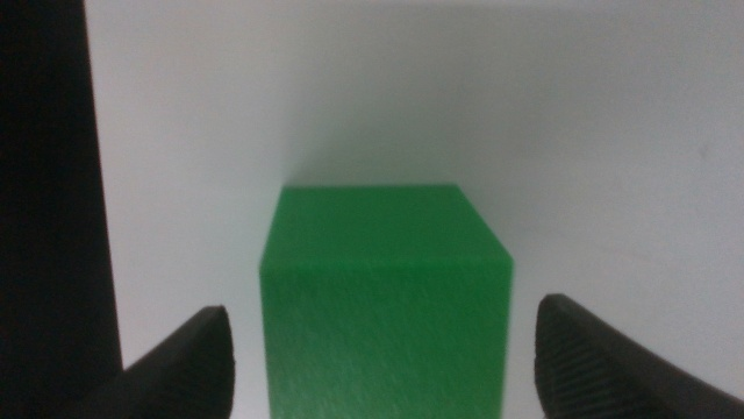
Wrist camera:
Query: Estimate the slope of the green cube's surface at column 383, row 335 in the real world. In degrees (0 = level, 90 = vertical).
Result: 1 deg
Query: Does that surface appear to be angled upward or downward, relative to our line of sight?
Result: downward
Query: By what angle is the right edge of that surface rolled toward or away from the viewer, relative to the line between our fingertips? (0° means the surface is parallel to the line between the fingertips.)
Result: 4 deg away from the viewer
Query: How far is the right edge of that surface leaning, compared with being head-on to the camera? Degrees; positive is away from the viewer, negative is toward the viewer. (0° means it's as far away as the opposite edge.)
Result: 6
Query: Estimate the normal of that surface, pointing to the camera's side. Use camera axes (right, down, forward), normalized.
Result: [0.08, 0.26, -0.96]
